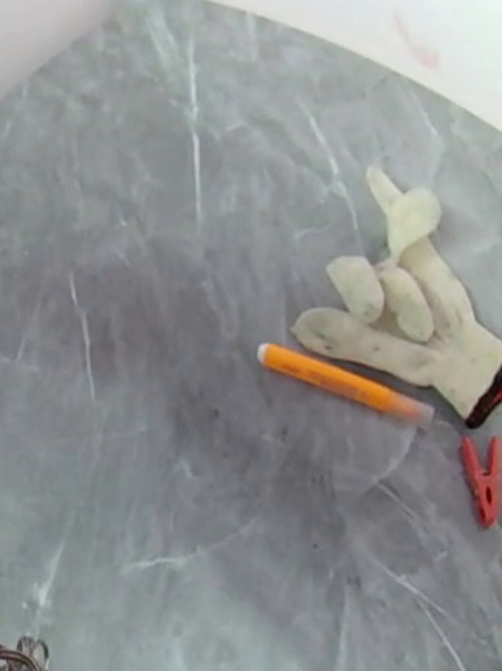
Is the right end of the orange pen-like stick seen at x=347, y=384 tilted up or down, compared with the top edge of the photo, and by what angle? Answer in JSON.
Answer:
{"direction": "down", "degrees": 21}
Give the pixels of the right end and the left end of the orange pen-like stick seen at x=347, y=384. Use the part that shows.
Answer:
x=431, y=418 and x=258, y=352
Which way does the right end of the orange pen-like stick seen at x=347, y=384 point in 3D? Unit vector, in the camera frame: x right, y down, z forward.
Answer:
x=0.94, y=0.26, z=-0.24
